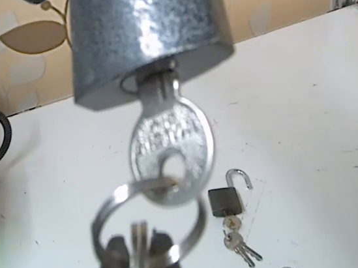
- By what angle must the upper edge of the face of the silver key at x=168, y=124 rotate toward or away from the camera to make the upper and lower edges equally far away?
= Turn it toward the camera by 1 deg
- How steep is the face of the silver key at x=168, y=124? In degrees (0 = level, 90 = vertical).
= 53 deg
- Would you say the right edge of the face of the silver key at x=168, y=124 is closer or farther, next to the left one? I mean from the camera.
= Closer
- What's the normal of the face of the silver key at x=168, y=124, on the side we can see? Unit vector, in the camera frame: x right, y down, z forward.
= (-0.47, 0.01, -0.88)
